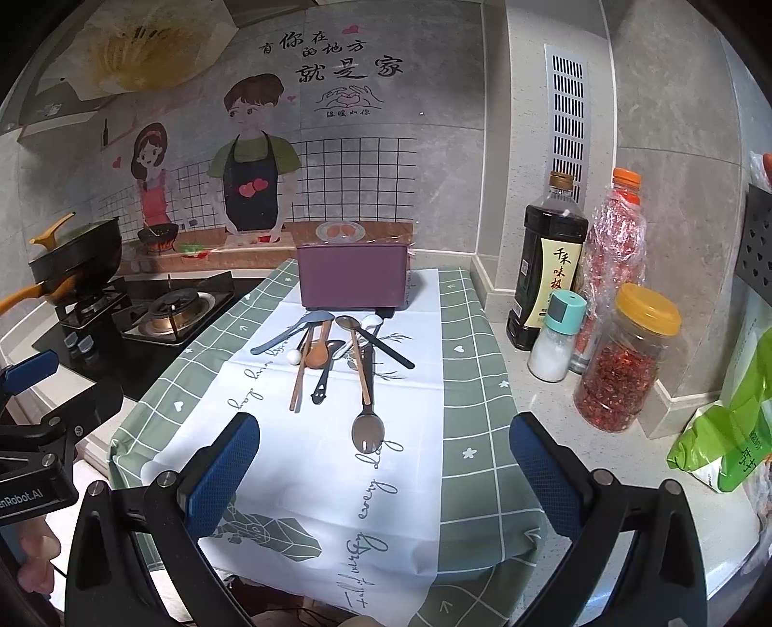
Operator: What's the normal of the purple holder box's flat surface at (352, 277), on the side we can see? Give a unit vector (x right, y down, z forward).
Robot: (0.05, 0.45, -0.89)
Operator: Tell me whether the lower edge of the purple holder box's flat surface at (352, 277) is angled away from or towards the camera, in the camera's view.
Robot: away
